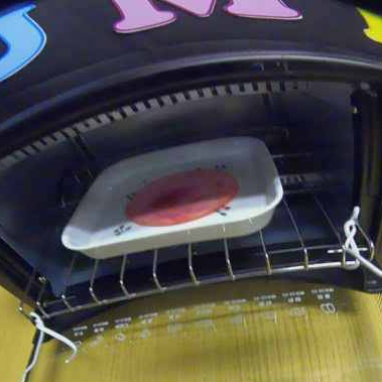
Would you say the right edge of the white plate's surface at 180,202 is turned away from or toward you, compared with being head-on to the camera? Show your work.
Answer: Normal (right, down, forward): [-0.26, -0.81, -0.52]
Result: toward
